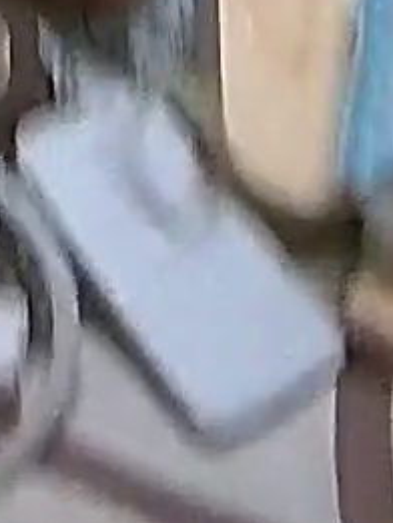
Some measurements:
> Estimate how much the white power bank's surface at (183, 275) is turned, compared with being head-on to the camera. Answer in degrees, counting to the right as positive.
11
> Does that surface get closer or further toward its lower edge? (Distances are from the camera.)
Closer.
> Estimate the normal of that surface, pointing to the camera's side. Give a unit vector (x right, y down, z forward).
x=0.18, y=-0.46, z=-0.87
